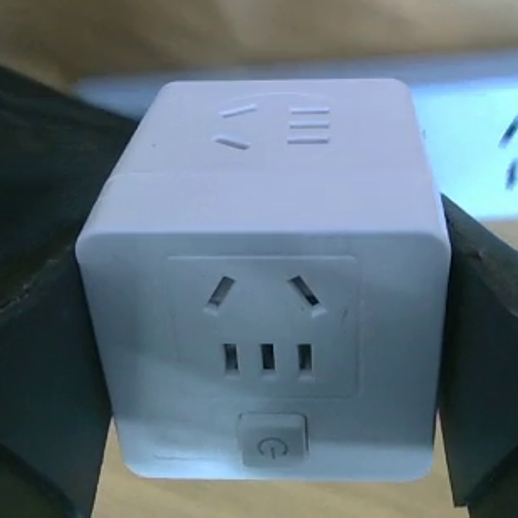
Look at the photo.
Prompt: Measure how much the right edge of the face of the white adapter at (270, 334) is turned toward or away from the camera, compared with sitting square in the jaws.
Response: toward the camera by 2°

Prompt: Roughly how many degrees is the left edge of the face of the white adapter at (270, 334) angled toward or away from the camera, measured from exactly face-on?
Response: away from the camera by 6°

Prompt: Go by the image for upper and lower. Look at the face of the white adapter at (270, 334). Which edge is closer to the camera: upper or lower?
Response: the upper edge

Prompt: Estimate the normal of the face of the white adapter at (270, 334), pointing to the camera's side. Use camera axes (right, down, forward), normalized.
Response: x=-0.09, y=0.59, z=-0.80

